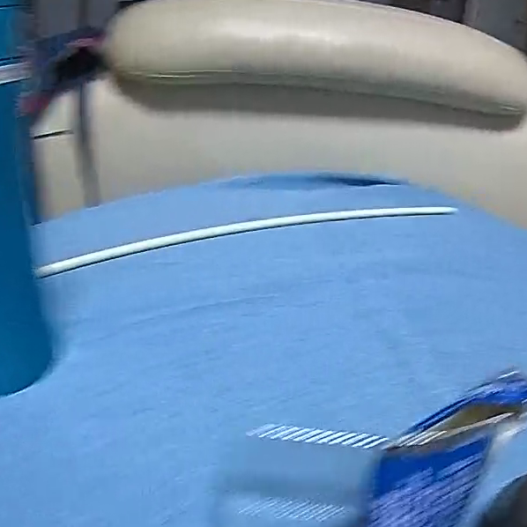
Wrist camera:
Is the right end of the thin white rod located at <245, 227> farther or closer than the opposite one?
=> Farther
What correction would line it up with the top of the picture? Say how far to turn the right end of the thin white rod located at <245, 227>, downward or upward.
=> Turn it downward by 9°
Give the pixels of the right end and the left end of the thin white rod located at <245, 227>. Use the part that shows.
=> <456, 210> and <38, 273>
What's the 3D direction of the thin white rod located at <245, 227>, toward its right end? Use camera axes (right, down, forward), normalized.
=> [0.87, -0.16, 0.48]
